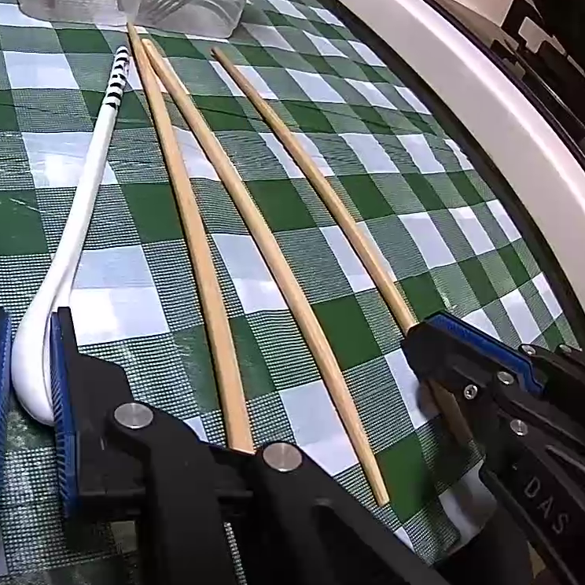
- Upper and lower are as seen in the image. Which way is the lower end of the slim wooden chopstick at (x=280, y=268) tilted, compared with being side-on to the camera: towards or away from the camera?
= Towards
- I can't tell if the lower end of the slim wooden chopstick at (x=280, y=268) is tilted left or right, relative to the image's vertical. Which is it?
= Right
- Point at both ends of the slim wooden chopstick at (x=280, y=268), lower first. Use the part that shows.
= (x=381, y=506) and (x=142, y=43)
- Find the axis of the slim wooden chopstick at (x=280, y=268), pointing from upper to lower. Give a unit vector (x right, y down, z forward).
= (0.45, 0.83, -0.32)
